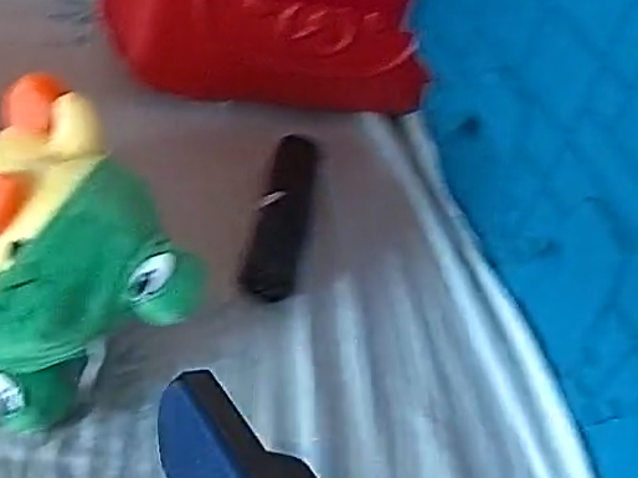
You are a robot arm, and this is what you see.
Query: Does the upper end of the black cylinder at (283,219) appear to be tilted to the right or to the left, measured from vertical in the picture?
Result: right
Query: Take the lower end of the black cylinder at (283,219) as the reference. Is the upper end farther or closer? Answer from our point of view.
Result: farther
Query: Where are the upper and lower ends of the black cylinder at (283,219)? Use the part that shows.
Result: (299,134) and (263,303)
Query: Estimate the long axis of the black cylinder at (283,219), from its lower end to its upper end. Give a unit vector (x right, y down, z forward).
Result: x=0.11, y=-0.66, z=0.74
